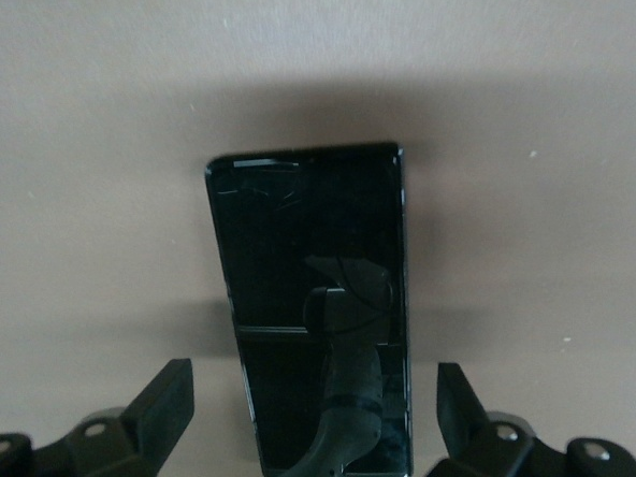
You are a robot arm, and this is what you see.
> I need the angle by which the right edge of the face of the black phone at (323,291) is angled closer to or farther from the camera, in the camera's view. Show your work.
Normal (right, down, forward): x=-0.11, y=0.34, z=-0.94
Result: 6 degrees closer to the camera
